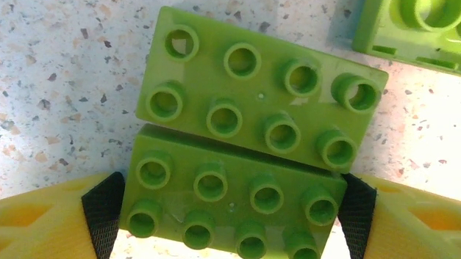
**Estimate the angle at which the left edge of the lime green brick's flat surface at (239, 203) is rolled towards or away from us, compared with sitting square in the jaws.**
2° towards us

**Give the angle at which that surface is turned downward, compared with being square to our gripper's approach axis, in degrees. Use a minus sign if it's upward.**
-14

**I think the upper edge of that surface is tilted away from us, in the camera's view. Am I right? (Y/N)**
N

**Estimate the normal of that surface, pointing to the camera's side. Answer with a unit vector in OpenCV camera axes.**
x=0.03, y=0.38, z=-0.92

